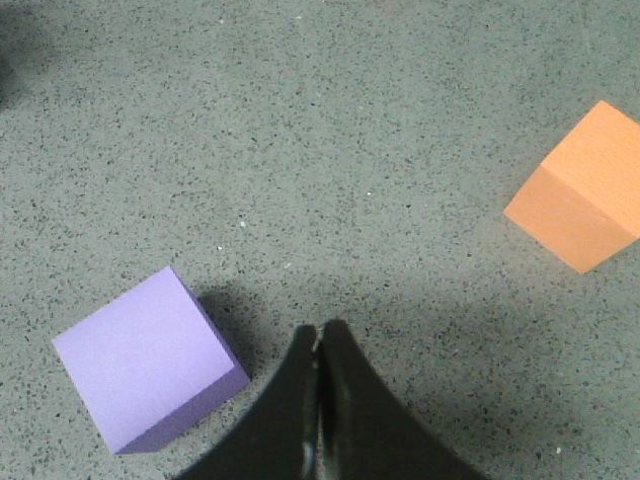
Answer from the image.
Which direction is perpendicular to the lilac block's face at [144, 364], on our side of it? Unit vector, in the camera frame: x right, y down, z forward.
x=0.01, y=-0.35, z=-0.94
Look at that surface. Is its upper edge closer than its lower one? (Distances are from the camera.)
no
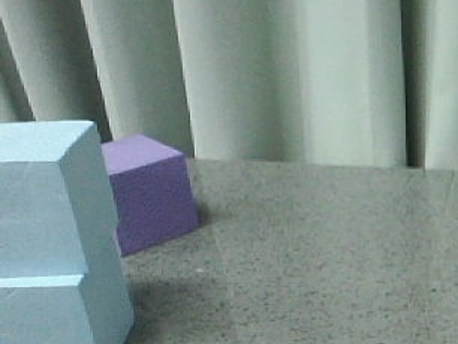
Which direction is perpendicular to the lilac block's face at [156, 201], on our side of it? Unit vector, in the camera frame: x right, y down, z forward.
x=0.55, y=0.22, z=-0.80
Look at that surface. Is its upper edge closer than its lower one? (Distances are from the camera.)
yes
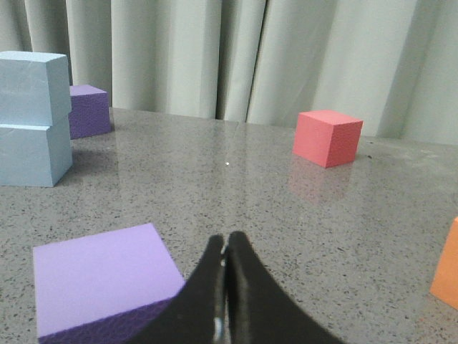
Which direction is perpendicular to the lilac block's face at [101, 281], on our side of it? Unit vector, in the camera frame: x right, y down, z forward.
x=0.08, y=-0.91, z=-0.41
